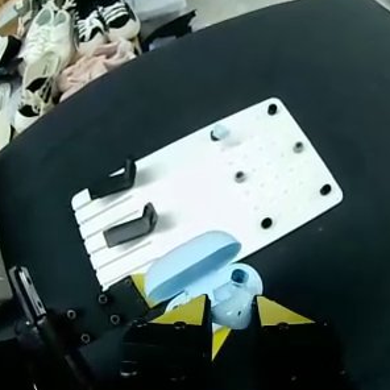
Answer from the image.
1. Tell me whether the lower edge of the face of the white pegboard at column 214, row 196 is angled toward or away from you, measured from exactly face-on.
toward
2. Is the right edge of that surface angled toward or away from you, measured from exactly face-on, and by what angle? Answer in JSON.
{"direction": "toward", "degrees": 4}
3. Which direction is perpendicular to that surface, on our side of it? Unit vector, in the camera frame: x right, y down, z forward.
x=-0.13, y=-0.28, z=-0.95
